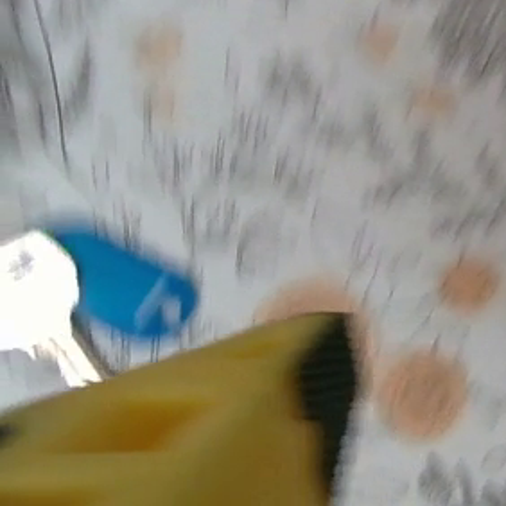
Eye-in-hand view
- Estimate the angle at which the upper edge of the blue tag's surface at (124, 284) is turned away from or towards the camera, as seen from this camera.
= 0 degrees
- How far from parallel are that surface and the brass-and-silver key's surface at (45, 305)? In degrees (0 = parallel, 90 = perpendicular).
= 2 degrees
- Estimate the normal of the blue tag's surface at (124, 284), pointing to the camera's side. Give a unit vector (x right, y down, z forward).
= [0.07, -0.04, -1.00]
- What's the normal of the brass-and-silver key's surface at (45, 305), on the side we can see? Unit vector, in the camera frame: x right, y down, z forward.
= [0.04, -0.02, -1.00]
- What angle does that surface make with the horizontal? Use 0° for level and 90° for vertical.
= 1 degree
